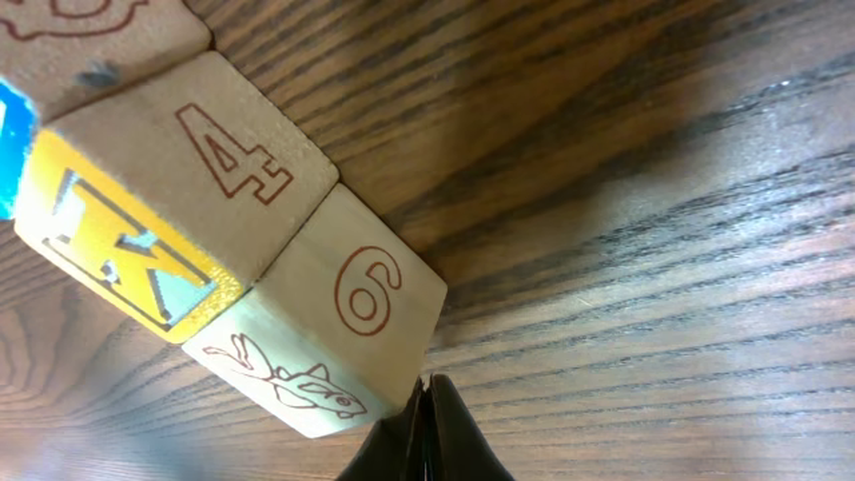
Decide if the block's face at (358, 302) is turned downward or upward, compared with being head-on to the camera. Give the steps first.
Normal (right, down, forward): (0.67, -0.37, -0.64)
Result: upward
